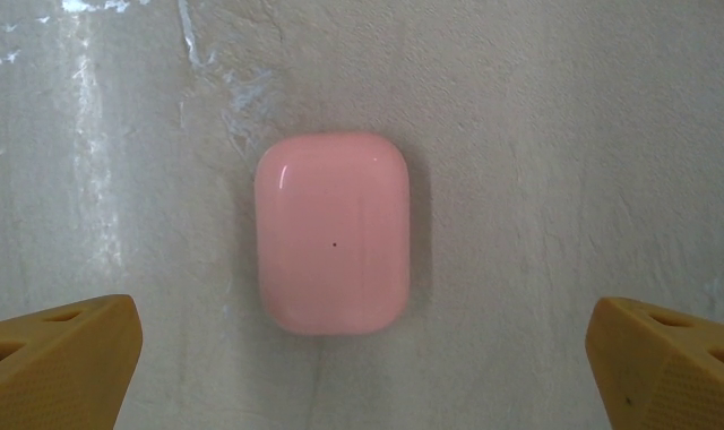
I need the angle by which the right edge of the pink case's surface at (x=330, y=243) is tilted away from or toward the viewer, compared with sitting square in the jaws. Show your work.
Normal (right, down, forward): x=0.03, y=0.19, z=-0.98
Line between the fingertips: x=1.00, y=0.00, z=-0.01
Result: 2 deg away.

